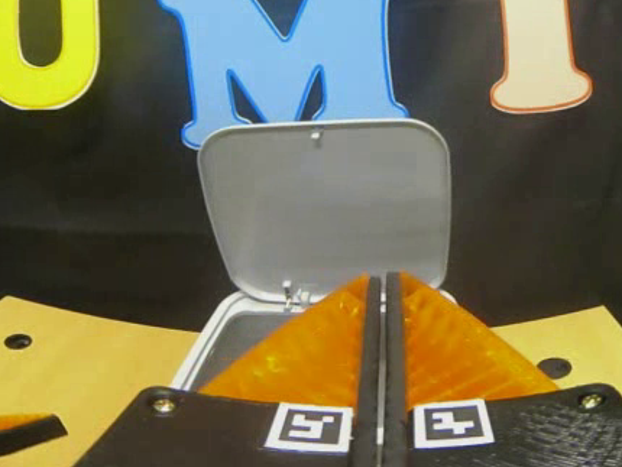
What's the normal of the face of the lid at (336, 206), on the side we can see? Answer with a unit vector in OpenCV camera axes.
x=-0.12, y=0.54, z=-0.84
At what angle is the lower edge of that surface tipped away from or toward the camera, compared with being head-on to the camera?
Away by 29 deg
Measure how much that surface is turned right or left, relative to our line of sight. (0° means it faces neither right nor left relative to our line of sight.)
Left by 5 deg
